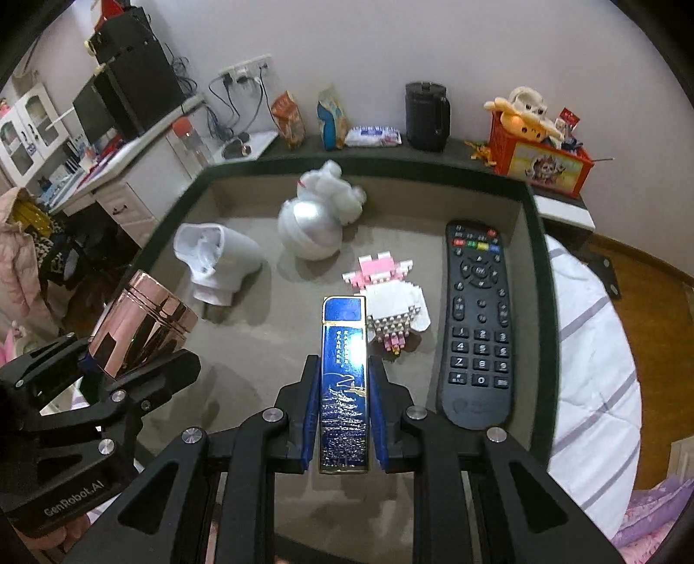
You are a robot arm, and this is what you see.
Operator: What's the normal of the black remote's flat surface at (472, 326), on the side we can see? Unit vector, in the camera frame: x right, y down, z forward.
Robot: [-0.14, -0.58, -0.80]
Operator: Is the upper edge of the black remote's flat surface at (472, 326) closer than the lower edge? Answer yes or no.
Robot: No
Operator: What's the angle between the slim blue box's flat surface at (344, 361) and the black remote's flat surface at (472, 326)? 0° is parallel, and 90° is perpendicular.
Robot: 9°
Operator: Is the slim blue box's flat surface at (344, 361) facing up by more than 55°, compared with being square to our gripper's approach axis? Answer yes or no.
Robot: No
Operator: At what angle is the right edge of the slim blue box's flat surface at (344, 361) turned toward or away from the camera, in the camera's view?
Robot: 0°
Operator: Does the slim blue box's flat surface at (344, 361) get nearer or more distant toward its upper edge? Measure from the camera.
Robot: More distant
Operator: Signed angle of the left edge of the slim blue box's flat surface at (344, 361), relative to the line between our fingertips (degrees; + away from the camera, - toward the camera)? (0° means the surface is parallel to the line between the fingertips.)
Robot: 1
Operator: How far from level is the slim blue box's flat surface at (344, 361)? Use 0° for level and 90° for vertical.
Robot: 9°
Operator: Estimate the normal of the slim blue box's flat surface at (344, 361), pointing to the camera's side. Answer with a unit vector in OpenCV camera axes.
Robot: [0.01, -0.55, -0.83]
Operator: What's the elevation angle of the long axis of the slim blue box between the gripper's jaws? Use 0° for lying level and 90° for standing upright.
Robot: 1°
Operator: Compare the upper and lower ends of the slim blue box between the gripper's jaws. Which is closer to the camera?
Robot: The lower end
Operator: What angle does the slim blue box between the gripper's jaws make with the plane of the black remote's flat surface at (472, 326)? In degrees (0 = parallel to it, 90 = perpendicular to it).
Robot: 4°
